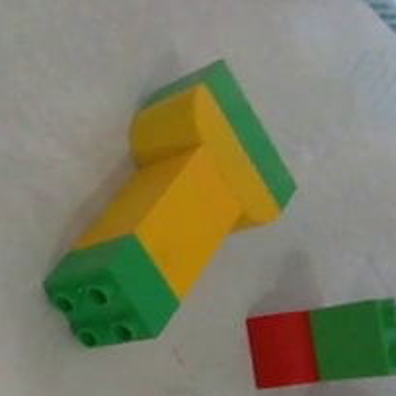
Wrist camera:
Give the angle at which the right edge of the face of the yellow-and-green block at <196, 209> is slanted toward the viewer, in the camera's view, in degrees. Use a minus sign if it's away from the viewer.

-54

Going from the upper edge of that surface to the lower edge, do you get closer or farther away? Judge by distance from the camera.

Closer

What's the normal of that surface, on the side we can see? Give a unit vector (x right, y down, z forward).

[0.78, -0.27, -0.57]

